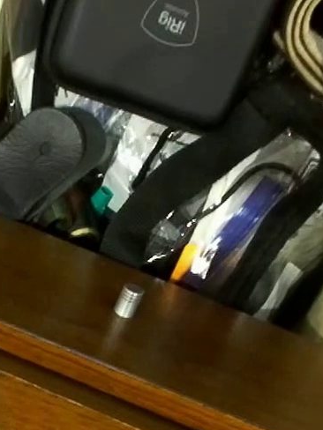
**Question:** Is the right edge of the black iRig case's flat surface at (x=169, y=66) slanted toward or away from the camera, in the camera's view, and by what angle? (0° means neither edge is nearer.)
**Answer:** 10° away from the camera

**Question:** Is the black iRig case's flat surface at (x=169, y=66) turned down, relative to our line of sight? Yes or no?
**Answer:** Yes

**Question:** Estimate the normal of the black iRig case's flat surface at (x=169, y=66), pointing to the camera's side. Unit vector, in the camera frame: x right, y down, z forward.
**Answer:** [0.17, 0.37, -0.92]

